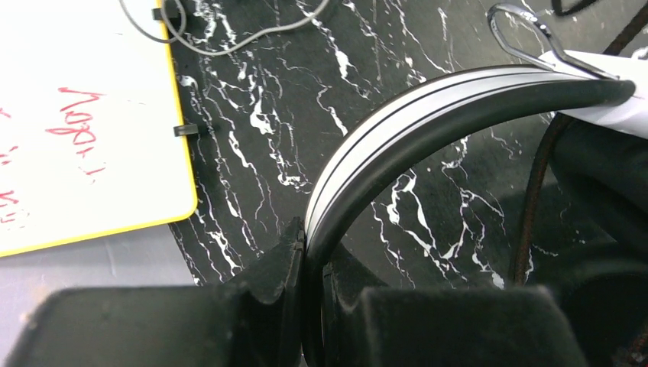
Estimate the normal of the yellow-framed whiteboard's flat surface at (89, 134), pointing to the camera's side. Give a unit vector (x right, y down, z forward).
(0.42, 0.02, -0.91)
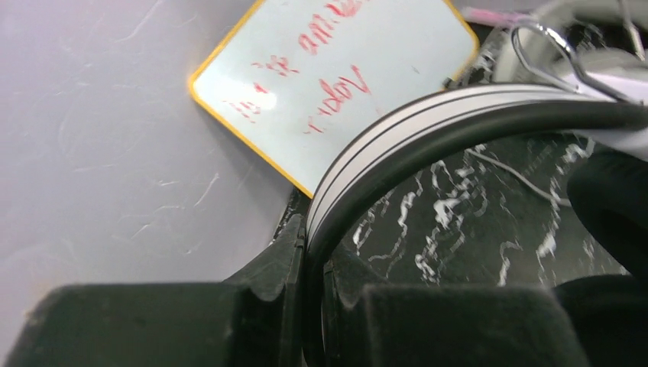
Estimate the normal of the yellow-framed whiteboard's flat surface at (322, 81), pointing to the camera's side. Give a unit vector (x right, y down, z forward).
(0.25, 0.21, -0.94)
